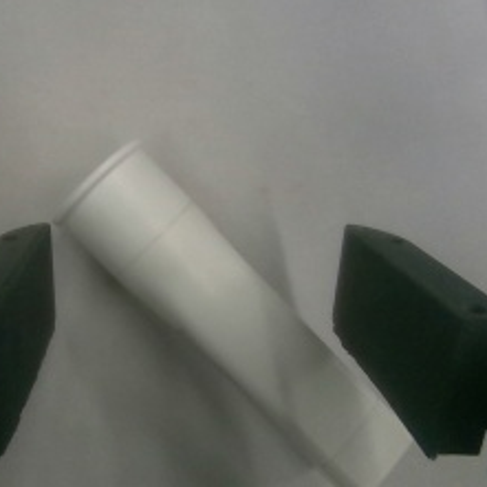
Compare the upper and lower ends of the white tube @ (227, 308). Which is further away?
Lower
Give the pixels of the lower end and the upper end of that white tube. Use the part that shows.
(389, 471) and (92, 173)
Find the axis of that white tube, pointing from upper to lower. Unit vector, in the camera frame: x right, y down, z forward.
(0.68, 0.70, 0.20)
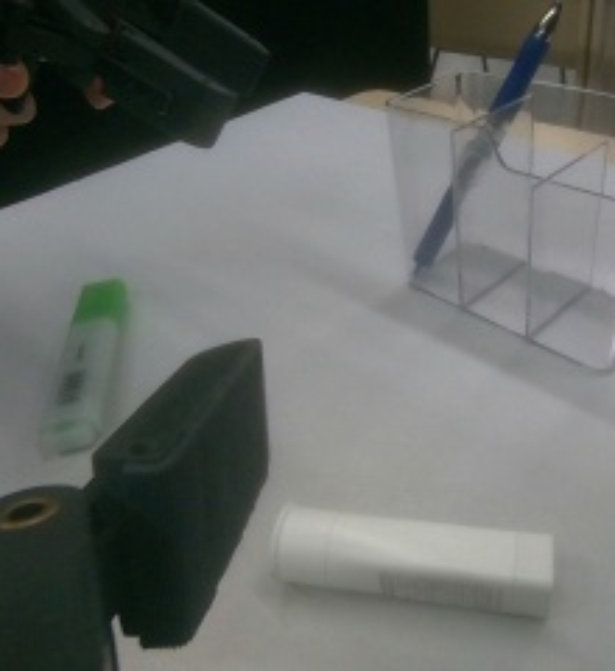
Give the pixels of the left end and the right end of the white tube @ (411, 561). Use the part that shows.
(272, 540) and (552, 581)
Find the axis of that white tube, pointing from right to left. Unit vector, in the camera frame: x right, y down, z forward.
(-0.94, -0.09, 0.32)
